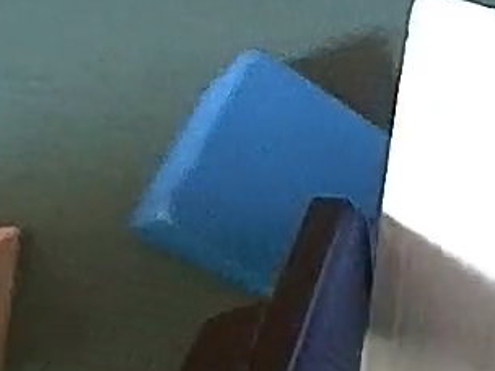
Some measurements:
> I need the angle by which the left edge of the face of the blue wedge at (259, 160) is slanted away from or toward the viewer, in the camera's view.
Toward by 8°.
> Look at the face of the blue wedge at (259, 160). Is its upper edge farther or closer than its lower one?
Farther.
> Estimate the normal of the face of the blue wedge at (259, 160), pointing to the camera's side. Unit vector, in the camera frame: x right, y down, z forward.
[0.12, -0.18, -0.98]
